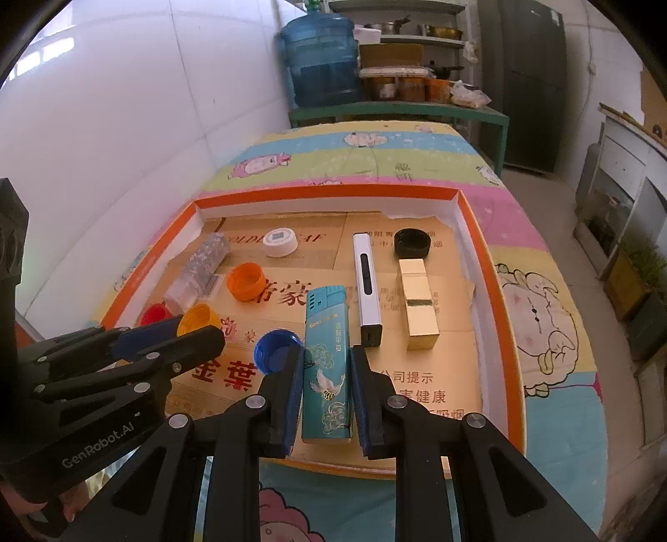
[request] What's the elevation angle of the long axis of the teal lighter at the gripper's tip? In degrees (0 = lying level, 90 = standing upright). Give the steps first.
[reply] Ends: upper x=326, y=285; lower x=325, y=443
Axis, lower to upper (right, down, forward): [-0.01, -0.78, 0.63]
Up: [-0.12, -0.71, -0.70]
Result: 7 degrees.
